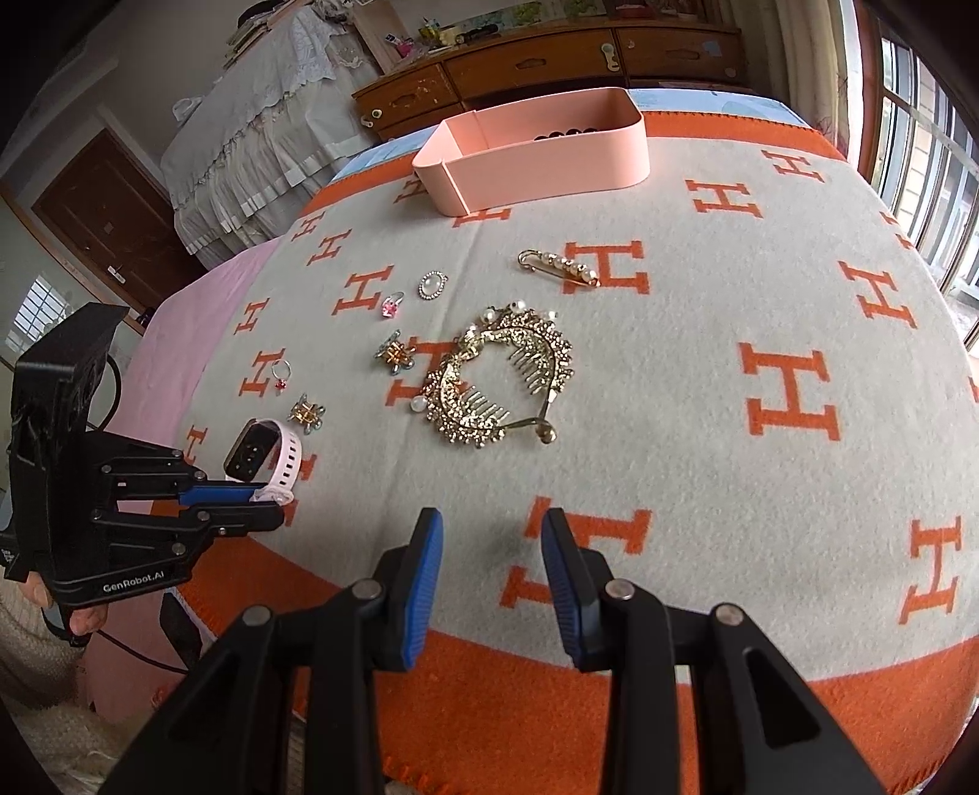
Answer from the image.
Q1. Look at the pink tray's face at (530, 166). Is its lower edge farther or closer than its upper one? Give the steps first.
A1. Normal (right, down, forward): x=-0.13, y=0.88, z=-0.46
Result: Farther

